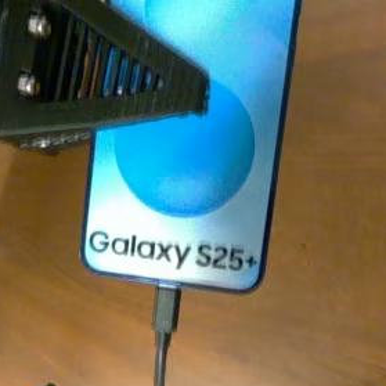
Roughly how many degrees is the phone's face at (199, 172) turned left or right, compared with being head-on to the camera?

left by 8°

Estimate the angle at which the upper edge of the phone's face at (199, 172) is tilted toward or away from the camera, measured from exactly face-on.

away from the camera by 6°

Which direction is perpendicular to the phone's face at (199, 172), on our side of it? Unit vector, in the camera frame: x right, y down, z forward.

(-0.16, -0.05, -0.99)

